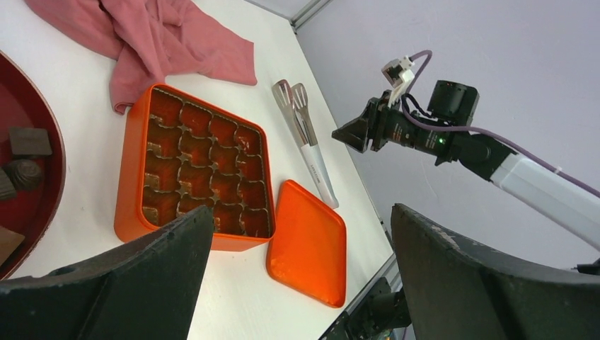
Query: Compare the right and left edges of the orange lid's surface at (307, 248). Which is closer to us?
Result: left
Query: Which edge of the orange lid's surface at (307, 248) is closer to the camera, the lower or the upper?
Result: lower
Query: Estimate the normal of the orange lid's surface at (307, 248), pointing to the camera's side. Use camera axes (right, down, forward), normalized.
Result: (0.73, -0.37, -0.57)
